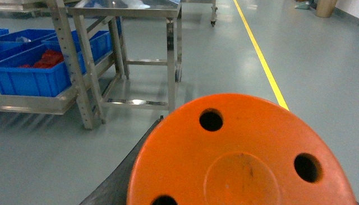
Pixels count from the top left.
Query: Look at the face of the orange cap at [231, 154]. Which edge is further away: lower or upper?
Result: Upper.
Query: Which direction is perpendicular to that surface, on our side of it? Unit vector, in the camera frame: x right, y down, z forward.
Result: x=-0.06, y=-0.52, z=-0.85
